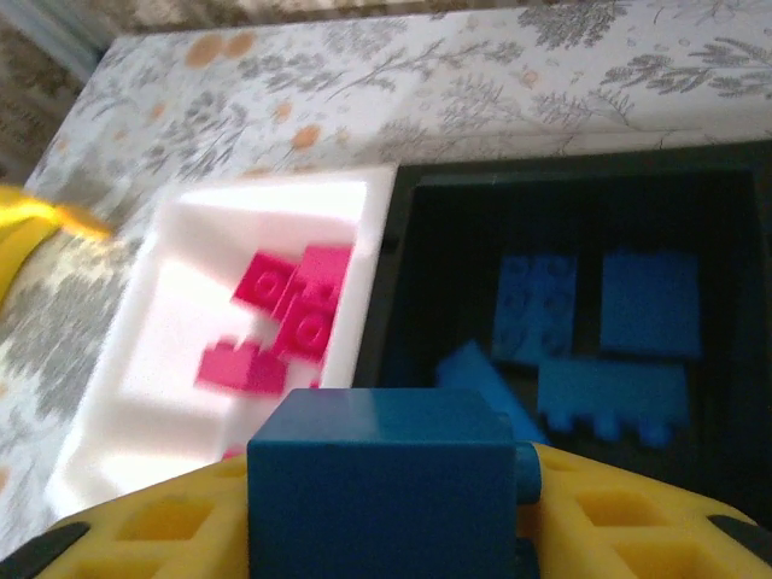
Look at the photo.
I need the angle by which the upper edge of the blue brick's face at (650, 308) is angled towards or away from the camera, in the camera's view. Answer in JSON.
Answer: {"direction": "away", "degrees": 20}
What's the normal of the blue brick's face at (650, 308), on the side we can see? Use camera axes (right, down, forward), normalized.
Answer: (-0.37, -0.37, -0.85)
